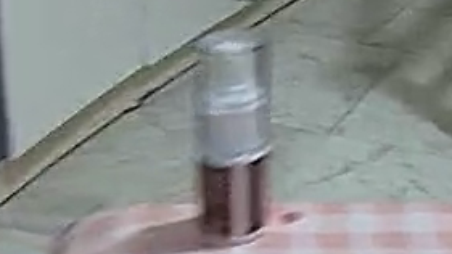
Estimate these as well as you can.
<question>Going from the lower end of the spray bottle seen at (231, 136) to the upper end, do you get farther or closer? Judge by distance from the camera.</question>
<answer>closer</answer>
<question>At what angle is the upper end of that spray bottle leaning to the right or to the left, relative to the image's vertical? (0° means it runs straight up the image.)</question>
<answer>1° left</answer>
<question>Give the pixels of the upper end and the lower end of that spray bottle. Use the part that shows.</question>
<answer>(231, 31) and (233, 241)</answer>
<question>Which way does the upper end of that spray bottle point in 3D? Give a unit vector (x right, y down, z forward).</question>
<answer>(-0.03, -0.97, -0.25)</answer>
